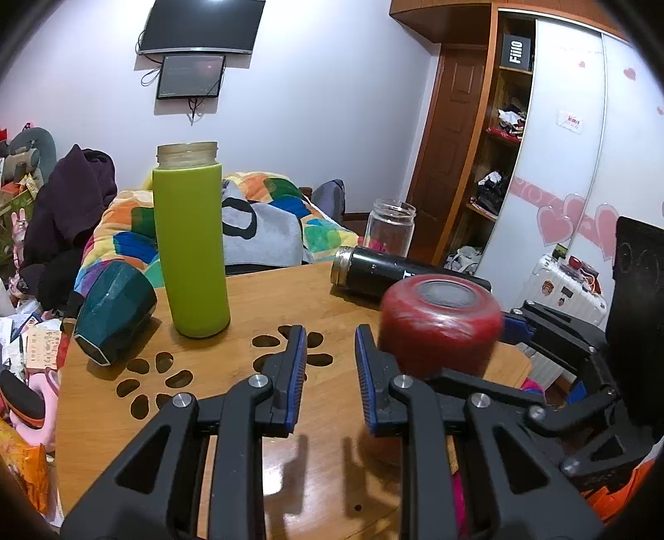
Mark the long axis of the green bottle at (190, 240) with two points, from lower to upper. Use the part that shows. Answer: (205, 337) and (188, 143)
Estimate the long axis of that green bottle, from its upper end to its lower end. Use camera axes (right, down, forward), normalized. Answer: x=-0.13, y=0.88, z=0.46
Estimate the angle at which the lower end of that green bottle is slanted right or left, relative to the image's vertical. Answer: right by 5 deg
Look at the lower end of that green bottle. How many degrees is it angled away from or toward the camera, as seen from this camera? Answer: away by 25 deg
